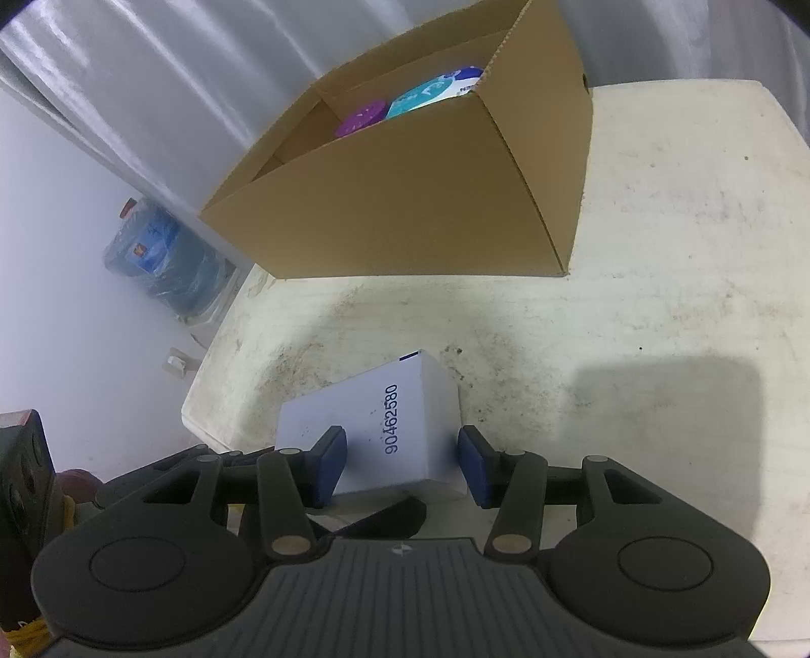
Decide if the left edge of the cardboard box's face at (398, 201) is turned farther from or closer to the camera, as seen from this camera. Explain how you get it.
Normal (right, down, forward): x=-0.40, y=0.86, z=-0.32
Result: farther
